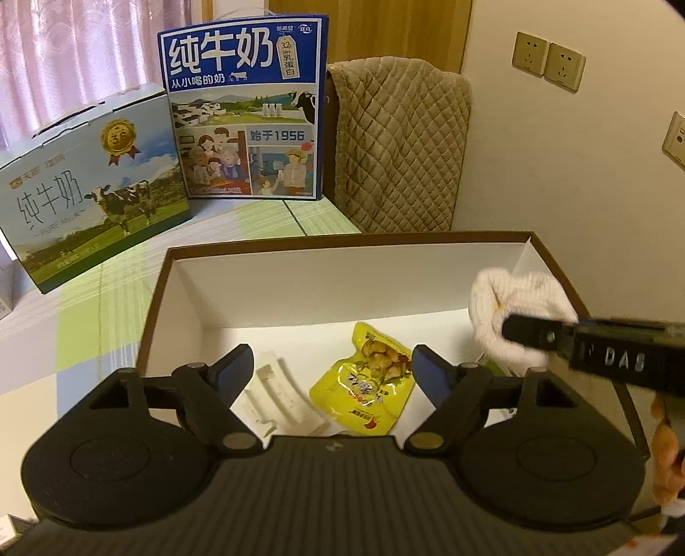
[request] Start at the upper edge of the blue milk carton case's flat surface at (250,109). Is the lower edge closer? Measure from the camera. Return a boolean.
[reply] false
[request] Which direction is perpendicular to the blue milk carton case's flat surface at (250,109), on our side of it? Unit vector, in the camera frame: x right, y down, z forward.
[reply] (0.01, 0.73, -0.68)
